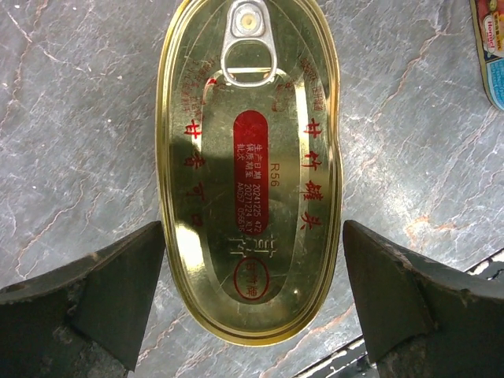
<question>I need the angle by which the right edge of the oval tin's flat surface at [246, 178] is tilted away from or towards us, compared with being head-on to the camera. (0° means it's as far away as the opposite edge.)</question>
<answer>Towards us by 4°</answer>
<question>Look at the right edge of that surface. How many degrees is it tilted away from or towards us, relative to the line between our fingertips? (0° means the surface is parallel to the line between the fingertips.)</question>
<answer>Towards us by 2°</answer>
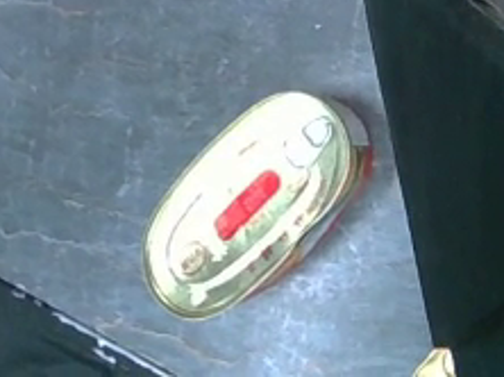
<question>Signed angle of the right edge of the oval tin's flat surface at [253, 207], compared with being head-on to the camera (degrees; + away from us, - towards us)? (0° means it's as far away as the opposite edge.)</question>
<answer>-24</answer>
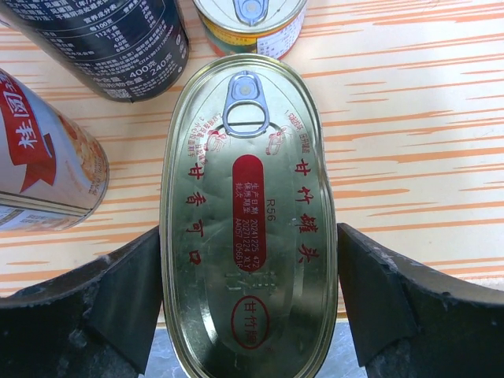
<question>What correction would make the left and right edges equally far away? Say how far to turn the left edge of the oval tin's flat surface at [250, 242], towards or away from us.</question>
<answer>Turn it towards us by 2°</answer>
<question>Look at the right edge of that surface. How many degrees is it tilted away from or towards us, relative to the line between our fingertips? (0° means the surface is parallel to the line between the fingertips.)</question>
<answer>Towards us by 1°</answer>
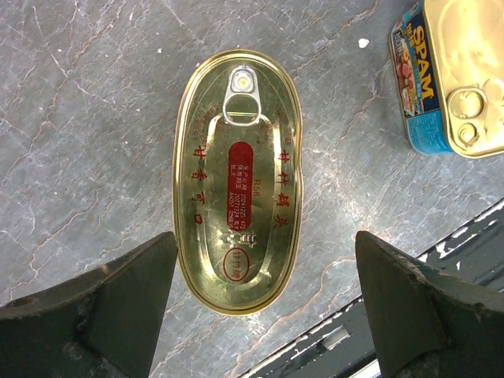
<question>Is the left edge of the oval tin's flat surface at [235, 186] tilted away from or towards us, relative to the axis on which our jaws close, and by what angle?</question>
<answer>Towards us by 4°</answer>
